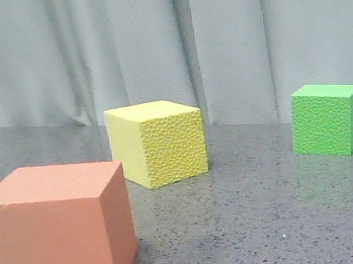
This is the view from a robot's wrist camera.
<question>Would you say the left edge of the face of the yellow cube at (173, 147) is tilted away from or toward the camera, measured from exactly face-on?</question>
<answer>Toward</answer>
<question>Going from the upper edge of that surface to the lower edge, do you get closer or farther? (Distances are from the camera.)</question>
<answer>Farther</answer>
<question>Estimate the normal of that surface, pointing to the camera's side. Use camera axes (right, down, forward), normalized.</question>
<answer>x=0.51, y=0.16, z=-0.84</answer>
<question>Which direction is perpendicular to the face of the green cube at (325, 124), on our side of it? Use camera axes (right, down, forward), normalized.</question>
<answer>x=-0.43, y=0.31, z=-0.85</answer>
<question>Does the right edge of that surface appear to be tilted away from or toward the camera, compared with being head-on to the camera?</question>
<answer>Toward</answer>
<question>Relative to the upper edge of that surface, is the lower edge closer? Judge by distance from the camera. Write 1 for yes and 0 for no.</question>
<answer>0</answer>
